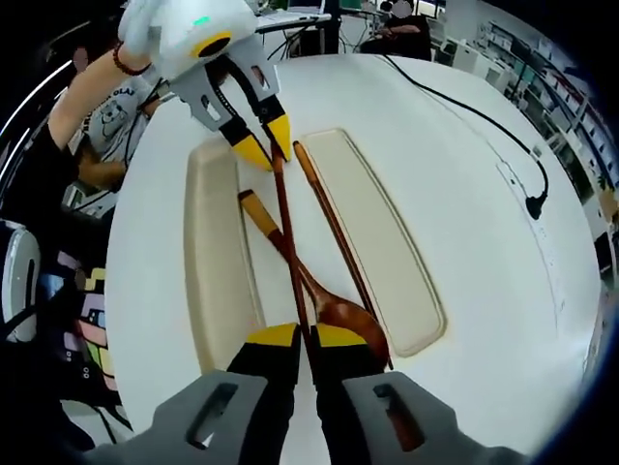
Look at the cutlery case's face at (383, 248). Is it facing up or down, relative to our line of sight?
Up

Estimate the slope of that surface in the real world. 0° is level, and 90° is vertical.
0 degrees

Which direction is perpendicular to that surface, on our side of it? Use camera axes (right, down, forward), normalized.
(-0.05, -0.41, -0.91)

